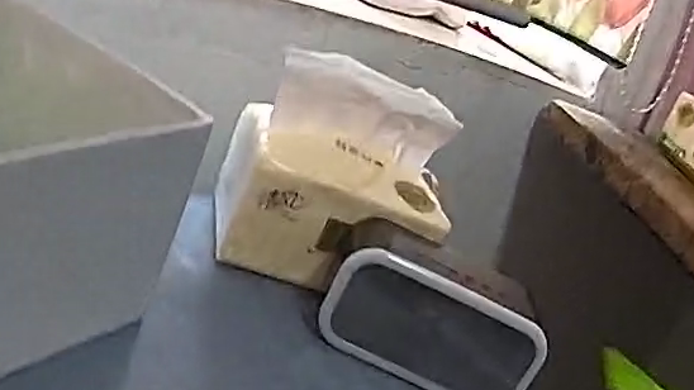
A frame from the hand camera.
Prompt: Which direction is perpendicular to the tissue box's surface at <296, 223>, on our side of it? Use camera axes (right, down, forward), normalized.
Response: (0.15, 0.47, -0.87)

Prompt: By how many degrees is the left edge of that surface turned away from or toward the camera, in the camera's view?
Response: 6 degrees toward the camera.

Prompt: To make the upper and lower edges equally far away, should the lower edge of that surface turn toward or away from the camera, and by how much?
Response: Turn it 30 degrees toward the camera.

